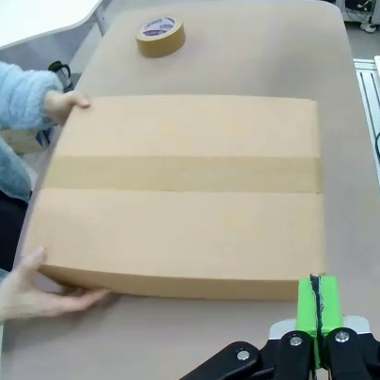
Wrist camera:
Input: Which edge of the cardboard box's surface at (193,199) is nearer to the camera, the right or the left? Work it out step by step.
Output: Normal (right, down, forward): [-0.19, -0.48, -0.85]
Result: the right edge
